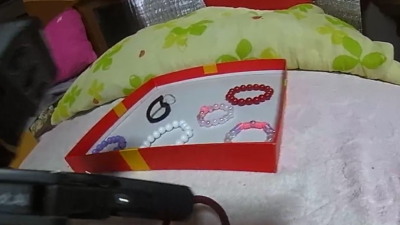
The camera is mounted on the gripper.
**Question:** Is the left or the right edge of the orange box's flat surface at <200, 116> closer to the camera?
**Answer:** Right

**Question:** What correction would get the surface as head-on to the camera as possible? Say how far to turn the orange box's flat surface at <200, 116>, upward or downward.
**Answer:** Turn it down by 63°

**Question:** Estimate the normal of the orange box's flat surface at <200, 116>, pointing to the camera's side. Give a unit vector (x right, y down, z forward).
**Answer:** [-0.26, -0.87, -0.42]

